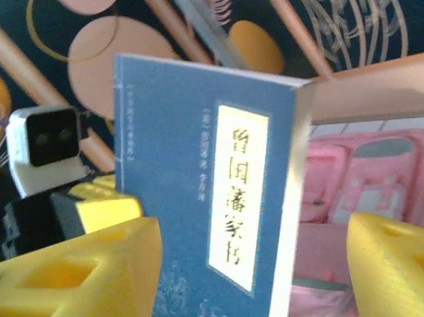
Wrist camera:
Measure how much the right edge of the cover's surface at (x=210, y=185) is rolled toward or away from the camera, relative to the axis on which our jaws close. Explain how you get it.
Normal (right, down, forward): x=-0.67, y=0.25, z=-0.70
Line between the fingertips: x=0.99, y=-0.01, z=-0.10
Result: 37 degrees toward the camera.

